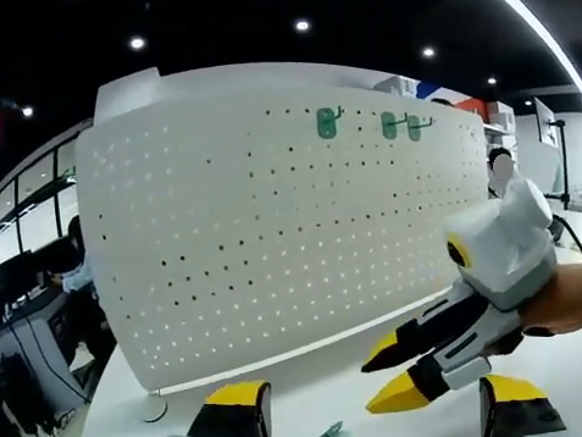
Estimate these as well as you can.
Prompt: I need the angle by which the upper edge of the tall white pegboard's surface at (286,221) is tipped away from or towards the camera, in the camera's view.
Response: Towards by 4 degrees

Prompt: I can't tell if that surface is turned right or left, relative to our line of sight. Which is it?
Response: Right

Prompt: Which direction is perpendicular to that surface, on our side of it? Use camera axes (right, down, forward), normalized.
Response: [0.26, 0.07, -0.96]

